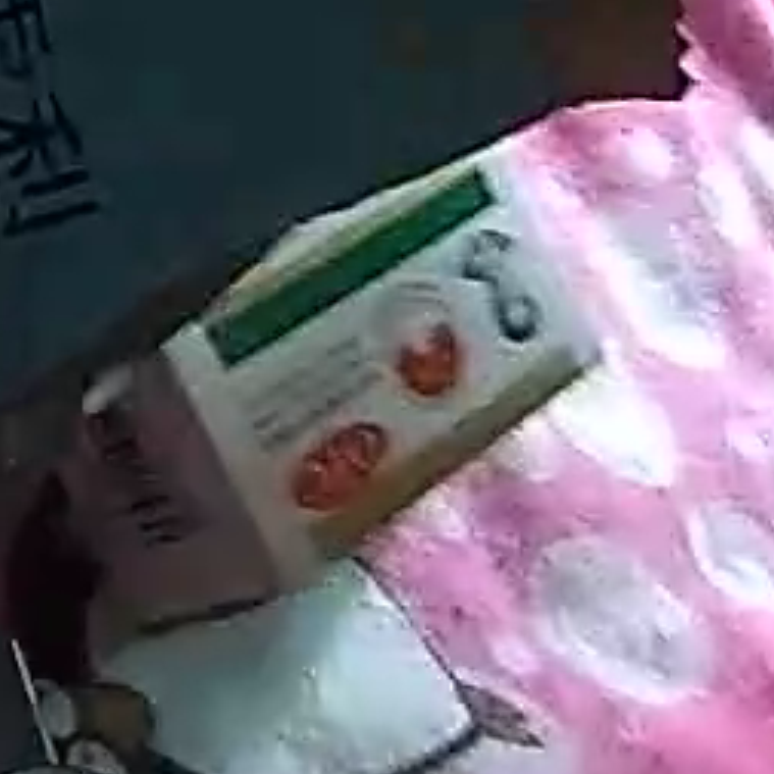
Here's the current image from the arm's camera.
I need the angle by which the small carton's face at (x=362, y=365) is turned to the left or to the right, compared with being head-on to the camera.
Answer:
Right by 39 deg.
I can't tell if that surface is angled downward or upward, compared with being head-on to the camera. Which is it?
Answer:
Up.
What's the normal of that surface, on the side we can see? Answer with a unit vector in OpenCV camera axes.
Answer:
[0.63, -0.17, -0.76]
